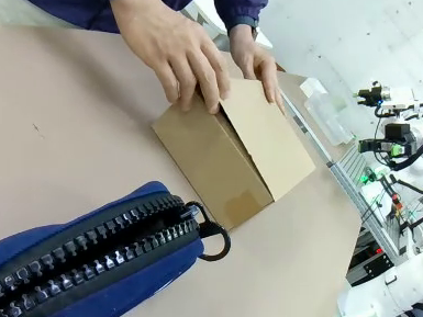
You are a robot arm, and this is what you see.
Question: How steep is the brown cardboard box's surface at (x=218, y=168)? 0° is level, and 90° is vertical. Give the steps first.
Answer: Normal (right, down, forward): x=-0.47, y=0.18, z=-0.87
Up: x=0.70, y=-0.57, z=-0.44
Result: 87°

